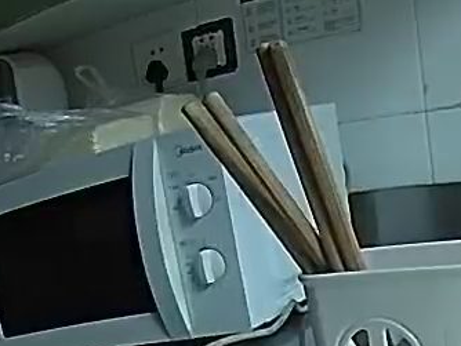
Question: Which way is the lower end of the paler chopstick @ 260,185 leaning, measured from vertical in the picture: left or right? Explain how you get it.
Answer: Ends: lower 324,272; upper 195,99
Result: Right

